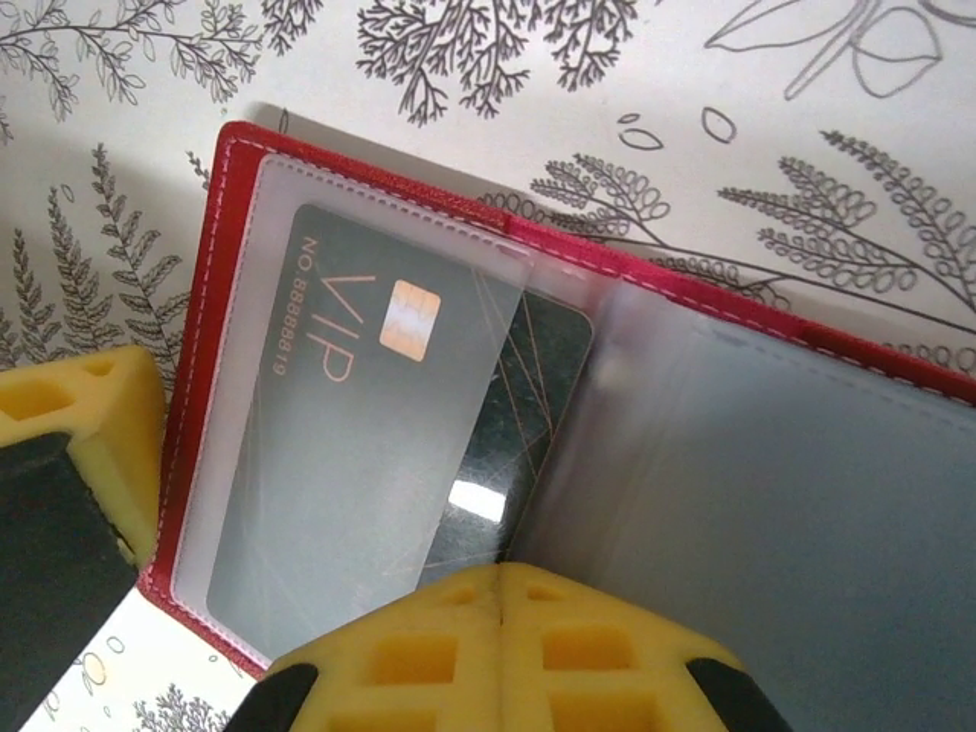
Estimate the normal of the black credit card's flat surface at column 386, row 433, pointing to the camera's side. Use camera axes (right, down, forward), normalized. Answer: (-0.39, 0.12, -0.91)
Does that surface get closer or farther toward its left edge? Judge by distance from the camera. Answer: farther
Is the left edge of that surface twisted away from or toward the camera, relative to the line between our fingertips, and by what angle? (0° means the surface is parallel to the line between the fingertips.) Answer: away by 23 deg
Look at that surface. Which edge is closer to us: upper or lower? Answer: upper
